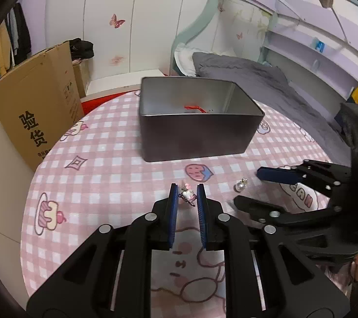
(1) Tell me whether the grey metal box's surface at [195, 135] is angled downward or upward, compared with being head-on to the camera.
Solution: Downward
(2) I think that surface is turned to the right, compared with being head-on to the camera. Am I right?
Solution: Yes
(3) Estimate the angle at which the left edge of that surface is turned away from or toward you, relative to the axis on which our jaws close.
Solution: Toward me by 12°
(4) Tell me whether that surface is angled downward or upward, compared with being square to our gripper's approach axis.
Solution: Downward
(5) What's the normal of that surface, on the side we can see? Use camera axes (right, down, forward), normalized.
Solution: x=0.18, y=0.79, z=-0.59
